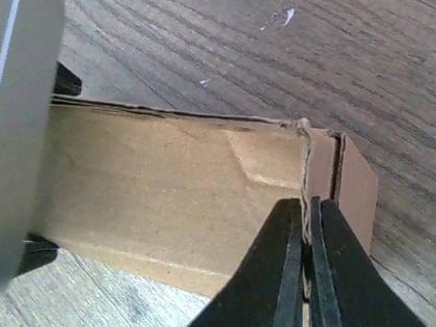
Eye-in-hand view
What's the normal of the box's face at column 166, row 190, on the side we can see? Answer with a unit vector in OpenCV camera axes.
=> x=-0.39, y=-0.10, z=-0.91
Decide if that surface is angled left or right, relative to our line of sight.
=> left
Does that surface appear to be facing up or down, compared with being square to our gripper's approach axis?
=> up
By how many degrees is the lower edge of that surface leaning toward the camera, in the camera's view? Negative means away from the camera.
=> 4
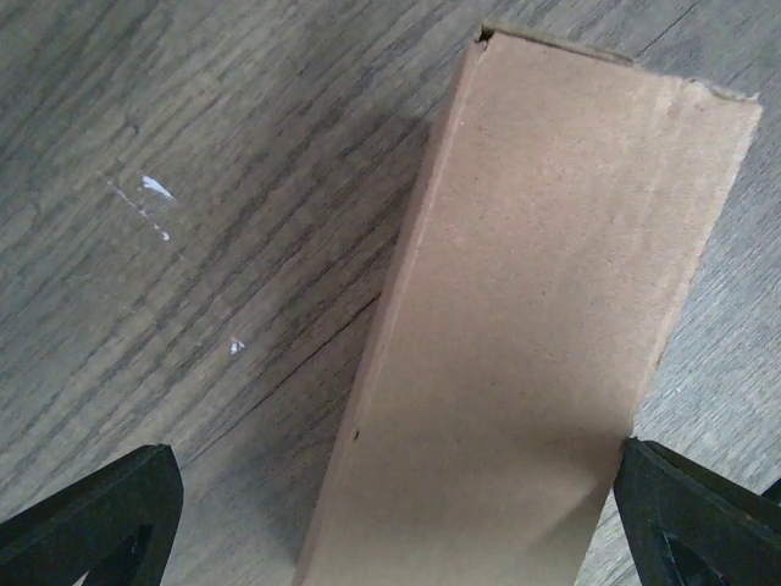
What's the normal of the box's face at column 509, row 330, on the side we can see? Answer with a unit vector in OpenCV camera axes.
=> x=-0.06, y=0.13, z=-0.99
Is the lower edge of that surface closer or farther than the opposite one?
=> farther
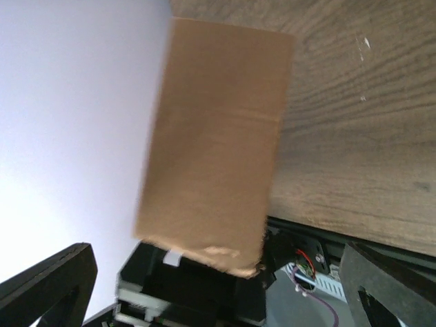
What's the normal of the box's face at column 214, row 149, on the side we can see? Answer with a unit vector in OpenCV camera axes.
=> x=-0.09, y=0.00, z=-1.00
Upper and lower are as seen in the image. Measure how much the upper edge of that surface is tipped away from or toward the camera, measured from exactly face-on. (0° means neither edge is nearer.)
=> away by 3°
